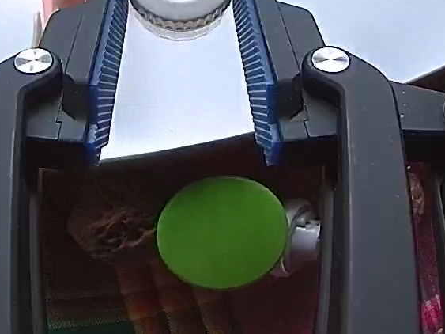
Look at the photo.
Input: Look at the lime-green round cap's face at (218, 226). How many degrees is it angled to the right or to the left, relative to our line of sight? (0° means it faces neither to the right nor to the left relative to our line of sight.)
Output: right by 8°
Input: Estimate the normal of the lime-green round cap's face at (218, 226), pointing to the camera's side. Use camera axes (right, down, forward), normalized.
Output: [0.15, -0.09, -0.98]
